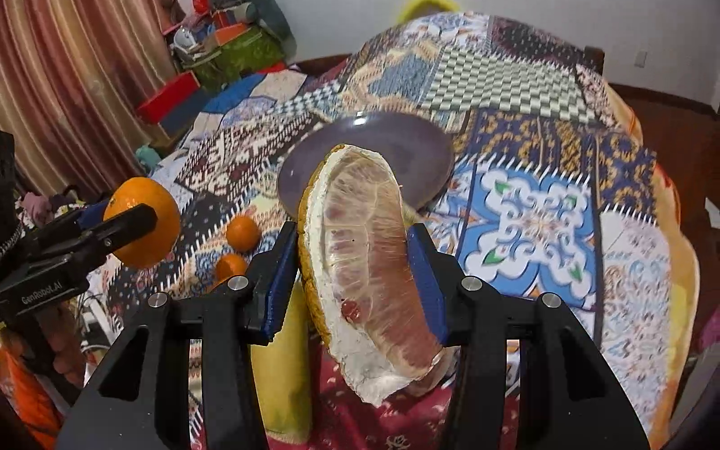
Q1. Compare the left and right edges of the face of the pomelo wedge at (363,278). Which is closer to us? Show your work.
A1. Normal (right, down, forward): (0.54, -0.33, -0.77)
Result: left

